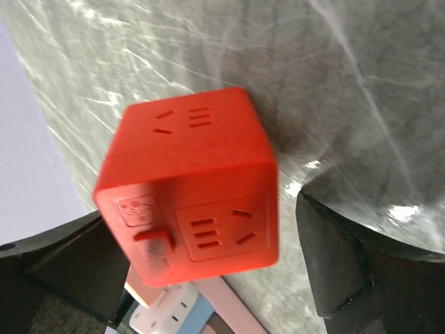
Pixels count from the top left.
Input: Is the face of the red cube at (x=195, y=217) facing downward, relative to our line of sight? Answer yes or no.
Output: yes
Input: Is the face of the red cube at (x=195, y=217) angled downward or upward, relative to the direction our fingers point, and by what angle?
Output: 17° upward
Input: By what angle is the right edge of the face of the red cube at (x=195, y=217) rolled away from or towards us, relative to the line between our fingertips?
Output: 7° away from us
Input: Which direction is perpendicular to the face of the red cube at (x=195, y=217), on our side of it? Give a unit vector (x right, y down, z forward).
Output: x=0.10, y=0.55, z=-0.83
